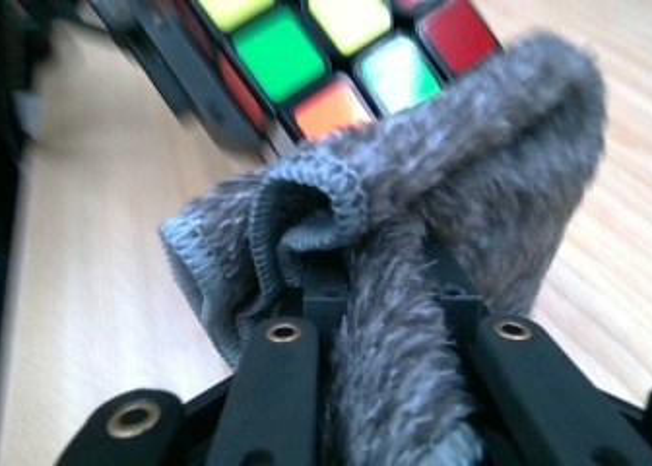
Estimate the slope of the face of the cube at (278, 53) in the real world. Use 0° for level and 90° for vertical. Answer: 38 degrees
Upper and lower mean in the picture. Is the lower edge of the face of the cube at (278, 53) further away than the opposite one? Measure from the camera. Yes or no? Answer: No
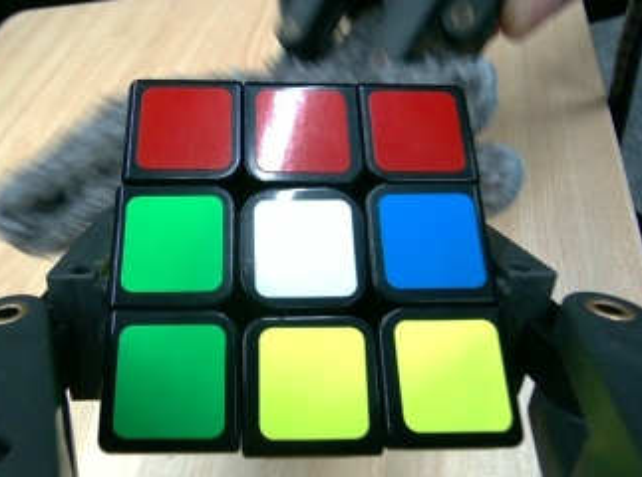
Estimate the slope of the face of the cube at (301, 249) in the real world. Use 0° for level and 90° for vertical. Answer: 26 degrees
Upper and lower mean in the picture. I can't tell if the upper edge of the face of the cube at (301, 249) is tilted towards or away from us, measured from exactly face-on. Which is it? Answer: Away from us
